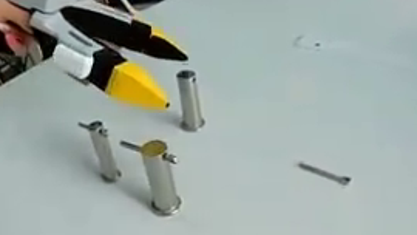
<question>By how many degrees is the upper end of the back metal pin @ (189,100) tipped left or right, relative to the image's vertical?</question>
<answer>left by 8 degrees</answer>
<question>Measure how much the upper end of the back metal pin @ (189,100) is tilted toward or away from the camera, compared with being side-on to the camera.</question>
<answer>toward by 31 degrees</answer>
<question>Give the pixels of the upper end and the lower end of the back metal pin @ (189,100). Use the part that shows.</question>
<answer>(185,69) and (193,131)</answer>
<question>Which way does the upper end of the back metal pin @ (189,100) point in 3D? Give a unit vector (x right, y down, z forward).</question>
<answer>x=-0.08, y=-0.83, z=-0.56</answer>
